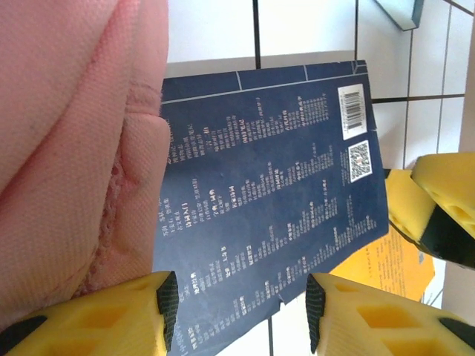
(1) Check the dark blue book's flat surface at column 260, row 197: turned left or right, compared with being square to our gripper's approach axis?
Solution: right
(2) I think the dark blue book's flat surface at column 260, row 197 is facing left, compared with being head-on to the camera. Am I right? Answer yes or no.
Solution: no
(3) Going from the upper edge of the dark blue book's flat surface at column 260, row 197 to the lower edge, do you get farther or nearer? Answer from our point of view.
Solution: farther
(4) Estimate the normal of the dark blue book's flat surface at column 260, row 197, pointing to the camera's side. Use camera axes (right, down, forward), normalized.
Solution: (0.60, 0.07, -0.80)
